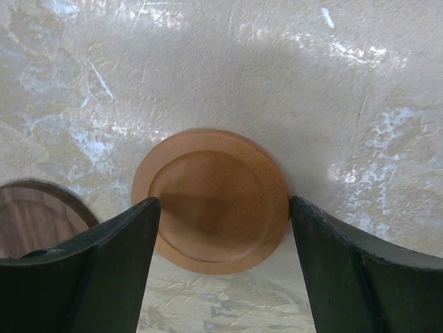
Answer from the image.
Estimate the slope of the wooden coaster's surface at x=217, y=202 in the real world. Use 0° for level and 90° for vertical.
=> 1°
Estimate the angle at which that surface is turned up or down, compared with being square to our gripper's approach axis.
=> 31° up
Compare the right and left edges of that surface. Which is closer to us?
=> Right
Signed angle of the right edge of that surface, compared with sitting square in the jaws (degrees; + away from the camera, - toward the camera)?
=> -8
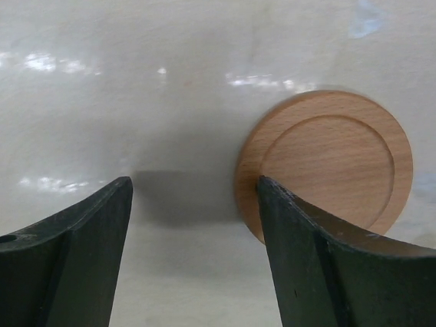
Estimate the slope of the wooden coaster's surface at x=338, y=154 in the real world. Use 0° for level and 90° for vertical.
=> 1°
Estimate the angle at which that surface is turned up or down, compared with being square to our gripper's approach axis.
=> 38° up
